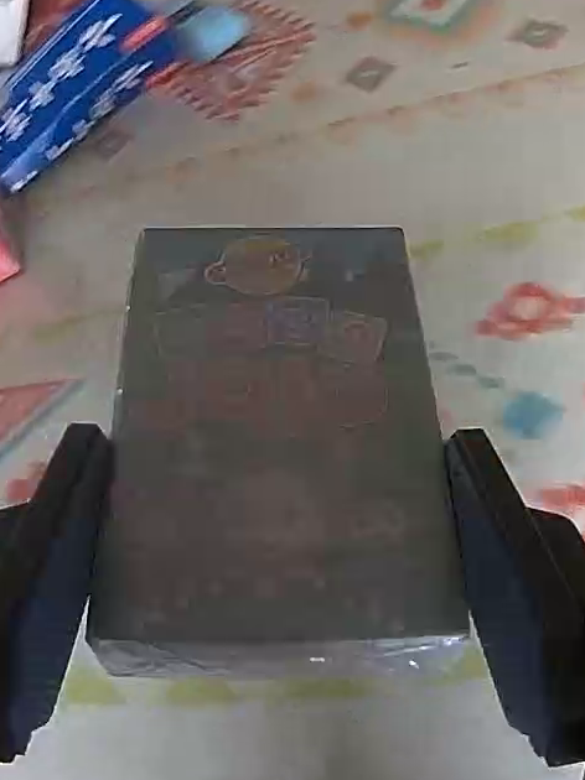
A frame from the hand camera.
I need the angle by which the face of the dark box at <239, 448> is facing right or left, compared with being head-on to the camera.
7° left

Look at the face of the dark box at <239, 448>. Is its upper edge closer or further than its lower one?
Further

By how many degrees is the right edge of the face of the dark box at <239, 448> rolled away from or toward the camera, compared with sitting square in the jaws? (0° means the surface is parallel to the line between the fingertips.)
4° toward the camera

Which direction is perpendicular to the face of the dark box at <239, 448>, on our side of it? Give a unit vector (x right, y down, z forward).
[-0.05, -0.47, -0.88]

